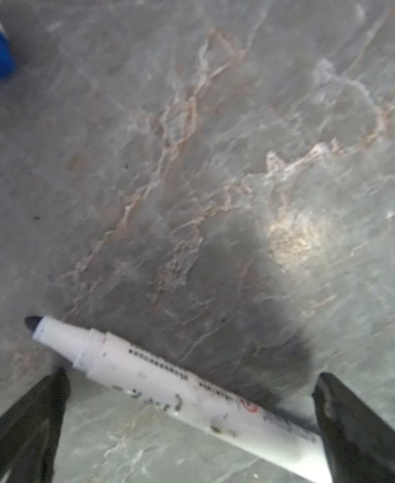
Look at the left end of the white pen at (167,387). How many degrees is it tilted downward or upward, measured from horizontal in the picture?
up by 26°
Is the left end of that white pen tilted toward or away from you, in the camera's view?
toward
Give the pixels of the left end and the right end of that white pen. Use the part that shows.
(26,317) and (333,469)
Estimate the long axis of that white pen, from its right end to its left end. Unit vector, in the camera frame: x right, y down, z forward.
x=-0.85, y=-0.48, z=-0.21
